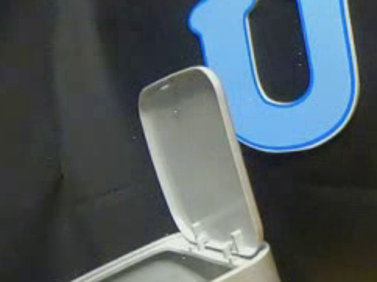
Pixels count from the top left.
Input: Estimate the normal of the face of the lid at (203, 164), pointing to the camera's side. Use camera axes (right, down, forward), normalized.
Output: (-0.86, 0.30, -0.41)
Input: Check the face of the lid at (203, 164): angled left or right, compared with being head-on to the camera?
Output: Left
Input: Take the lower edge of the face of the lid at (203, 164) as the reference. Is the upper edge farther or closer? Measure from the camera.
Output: Closer
